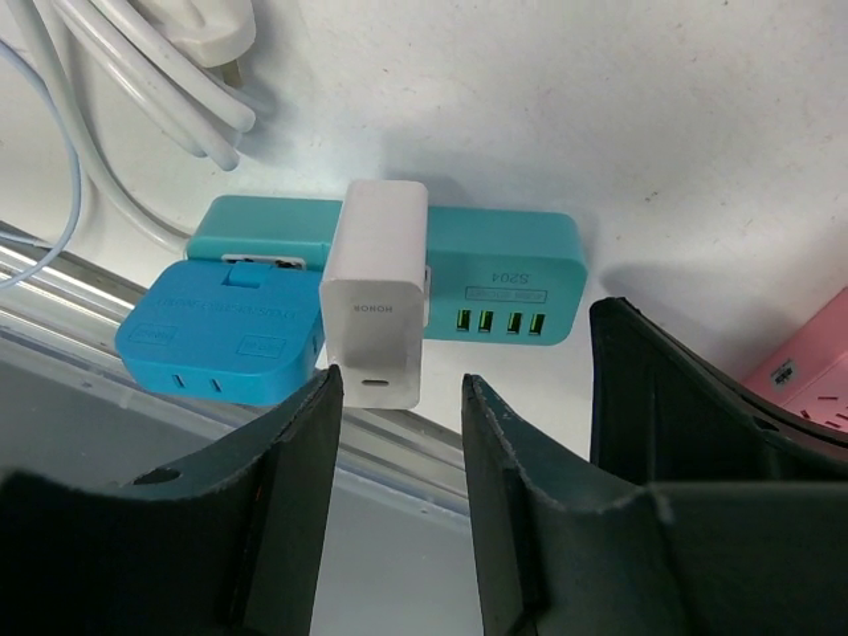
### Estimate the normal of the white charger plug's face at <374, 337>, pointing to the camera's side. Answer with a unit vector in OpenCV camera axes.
x=-0.02, y=0.63, z=-0.78

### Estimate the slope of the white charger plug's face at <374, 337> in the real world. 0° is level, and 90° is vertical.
3 degrees

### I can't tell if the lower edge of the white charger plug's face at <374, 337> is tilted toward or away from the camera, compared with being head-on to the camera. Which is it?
away from the camera

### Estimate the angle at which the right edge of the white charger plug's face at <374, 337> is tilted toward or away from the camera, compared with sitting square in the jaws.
0 degrees

